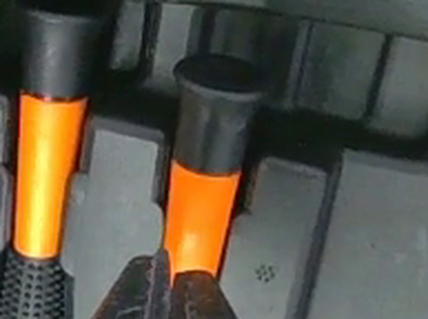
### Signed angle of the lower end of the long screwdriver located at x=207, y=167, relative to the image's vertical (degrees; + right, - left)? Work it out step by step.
Ends: lower x=188, y=278; upper x=226, y=56
Result: -10

